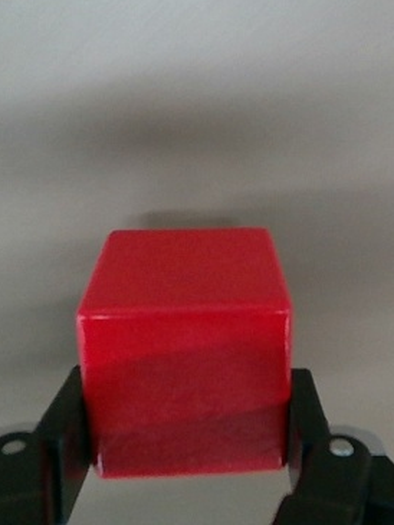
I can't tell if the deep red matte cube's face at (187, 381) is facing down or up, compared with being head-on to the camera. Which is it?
down
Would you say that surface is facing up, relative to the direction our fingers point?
no
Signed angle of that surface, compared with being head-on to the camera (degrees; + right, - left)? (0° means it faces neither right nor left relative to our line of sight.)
-1
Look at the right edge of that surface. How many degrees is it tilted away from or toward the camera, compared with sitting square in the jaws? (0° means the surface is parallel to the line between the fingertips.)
2° away from the camera
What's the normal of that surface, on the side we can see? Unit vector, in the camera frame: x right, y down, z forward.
[0.00, 0.37, -0.93]
